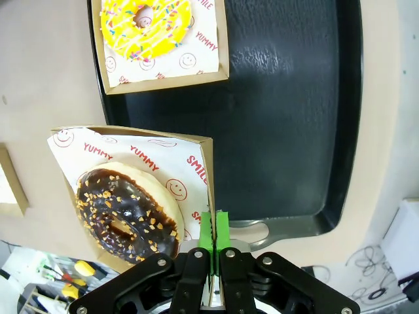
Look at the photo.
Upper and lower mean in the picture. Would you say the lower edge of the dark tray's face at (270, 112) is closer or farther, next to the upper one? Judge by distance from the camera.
Farther.
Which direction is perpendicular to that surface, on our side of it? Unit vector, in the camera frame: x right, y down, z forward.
[-0.07, 0.43, -0.90]
